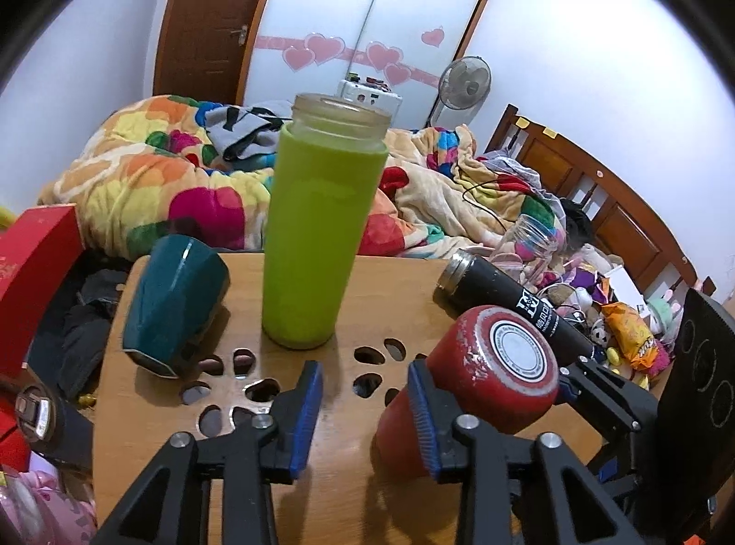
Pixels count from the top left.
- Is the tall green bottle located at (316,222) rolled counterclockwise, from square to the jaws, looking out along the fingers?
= Nope
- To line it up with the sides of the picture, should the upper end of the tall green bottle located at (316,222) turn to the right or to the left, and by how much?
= Turn it to the left by 13°
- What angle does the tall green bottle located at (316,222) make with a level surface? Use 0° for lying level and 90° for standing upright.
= 88°
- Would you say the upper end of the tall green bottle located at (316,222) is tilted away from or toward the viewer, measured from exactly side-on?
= Toward the viewer
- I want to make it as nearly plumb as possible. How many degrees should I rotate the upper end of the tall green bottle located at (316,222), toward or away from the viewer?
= Turn it toward the viewer by 1°
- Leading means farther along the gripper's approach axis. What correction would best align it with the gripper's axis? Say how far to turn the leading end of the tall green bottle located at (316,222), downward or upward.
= Turn it upward by 62°
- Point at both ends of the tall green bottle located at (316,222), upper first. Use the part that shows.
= (348,100) and (292,348)
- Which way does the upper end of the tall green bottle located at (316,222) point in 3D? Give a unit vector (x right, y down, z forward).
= (0.29, -0.75, -0.60)
